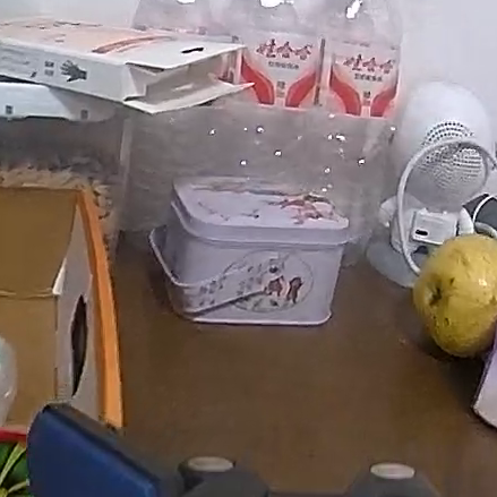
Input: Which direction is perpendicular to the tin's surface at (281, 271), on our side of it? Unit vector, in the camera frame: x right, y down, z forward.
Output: [0.31, 0.37, -0.87]
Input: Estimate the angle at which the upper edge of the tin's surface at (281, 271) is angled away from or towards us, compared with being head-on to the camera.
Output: Towards by 25 degrees.
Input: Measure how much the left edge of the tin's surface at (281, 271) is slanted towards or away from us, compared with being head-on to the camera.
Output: Towards by 22 degrees.
